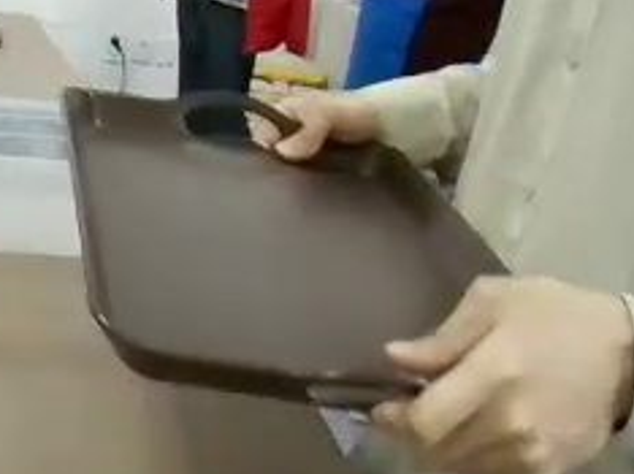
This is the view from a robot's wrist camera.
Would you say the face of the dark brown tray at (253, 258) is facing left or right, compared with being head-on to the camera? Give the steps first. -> Normal (right, down, forward): x=0.27, y=-0.89, z=-0.37
Result: right
